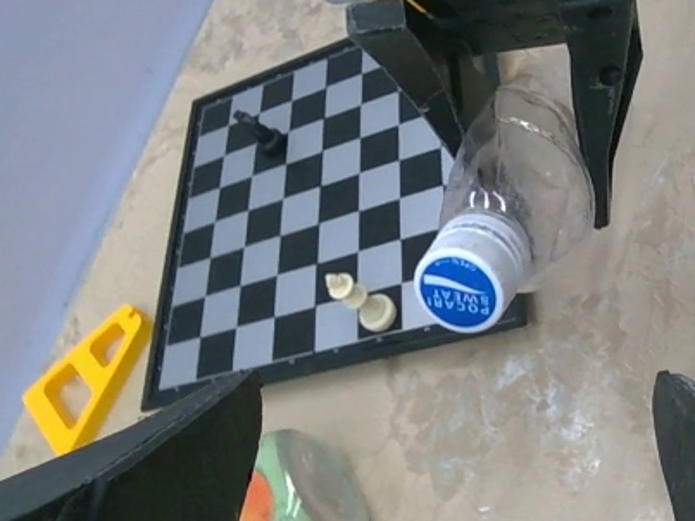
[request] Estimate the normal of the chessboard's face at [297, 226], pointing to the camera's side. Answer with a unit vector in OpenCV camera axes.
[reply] (-0.54, -0.43, -0.73)
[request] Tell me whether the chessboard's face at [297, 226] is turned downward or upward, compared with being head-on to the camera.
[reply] up
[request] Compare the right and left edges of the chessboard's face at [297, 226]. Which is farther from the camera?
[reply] left
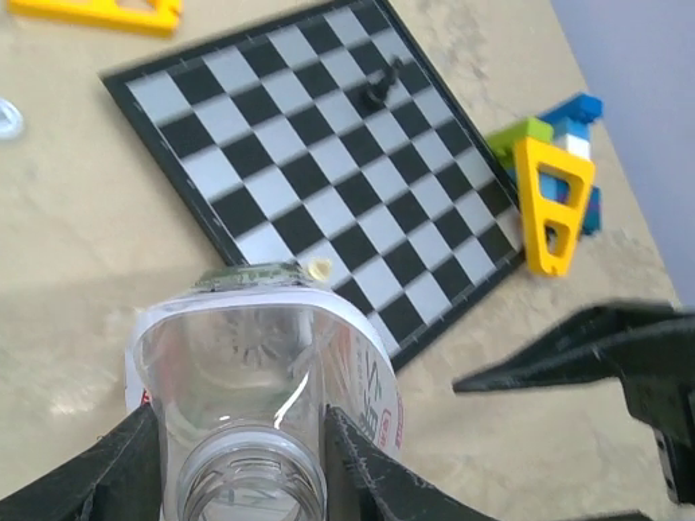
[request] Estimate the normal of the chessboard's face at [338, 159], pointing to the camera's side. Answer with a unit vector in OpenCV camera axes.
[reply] (0.48, -0.35, -0.80)
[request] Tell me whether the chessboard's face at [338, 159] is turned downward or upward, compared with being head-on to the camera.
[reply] up
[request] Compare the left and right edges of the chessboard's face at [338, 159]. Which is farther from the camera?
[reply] right
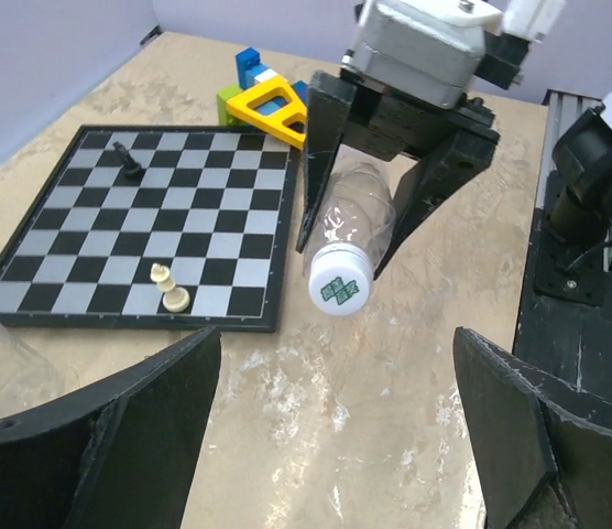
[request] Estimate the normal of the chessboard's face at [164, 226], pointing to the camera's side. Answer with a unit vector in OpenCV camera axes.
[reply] (-0.09, -0.58, -0.81)
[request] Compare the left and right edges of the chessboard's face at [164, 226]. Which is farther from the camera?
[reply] left
